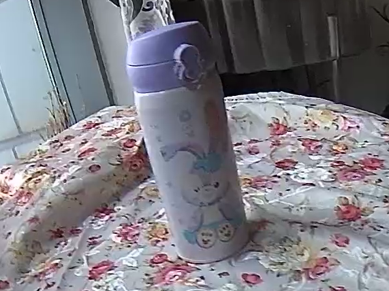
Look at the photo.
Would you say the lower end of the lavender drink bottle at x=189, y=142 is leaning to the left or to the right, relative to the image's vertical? To the right.
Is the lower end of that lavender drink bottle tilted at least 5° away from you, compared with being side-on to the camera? Yes.
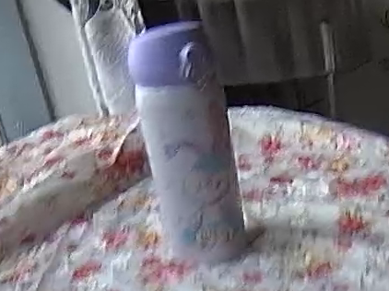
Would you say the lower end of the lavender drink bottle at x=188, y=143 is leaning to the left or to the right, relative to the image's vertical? To the right.
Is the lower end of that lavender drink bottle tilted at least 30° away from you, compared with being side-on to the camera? No.
